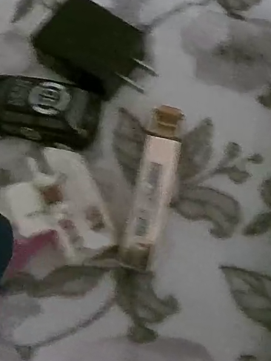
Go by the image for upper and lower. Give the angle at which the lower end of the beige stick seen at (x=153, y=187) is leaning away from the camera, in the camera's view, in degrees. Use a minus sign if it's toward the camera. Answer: -12
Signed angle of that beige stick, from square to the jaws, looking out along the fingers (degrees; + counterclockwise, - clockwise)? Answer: -15
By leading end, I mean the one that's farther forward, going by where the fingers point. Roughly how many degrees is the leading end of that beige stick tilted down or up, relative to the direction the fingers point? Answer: 51° up
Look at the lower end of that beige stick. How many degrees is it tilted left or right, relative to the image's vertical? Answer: 12° left
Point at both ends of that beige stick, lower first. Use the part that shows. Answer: (x=136, y=268) and (x=170, y=106)
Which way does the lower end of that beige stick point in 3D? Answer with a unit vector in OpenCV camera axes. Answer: x=-0.22, y=0.95, z=-0.21
